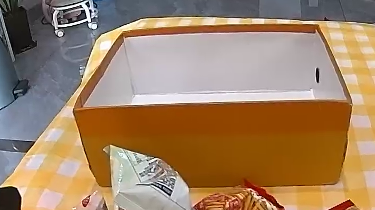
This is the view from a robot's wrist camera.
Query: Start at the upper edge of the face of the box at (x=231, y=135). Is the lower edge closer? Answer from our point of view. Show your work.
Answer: Normal (right, down, forward): [-0.11, 0.52, -0.85]
Result: No
